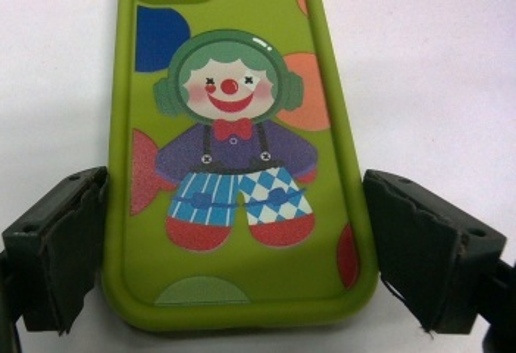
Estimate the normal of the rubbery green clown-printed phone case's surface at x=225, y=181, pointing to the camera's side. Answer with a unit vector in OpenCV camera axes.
(0.17, -0.31, -0.94)
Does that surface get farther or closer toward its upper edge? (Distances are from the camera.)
farther
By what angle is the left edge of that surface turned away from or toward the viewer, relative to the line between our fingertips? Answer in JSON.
{"direction": "toward", "degrees": 1}
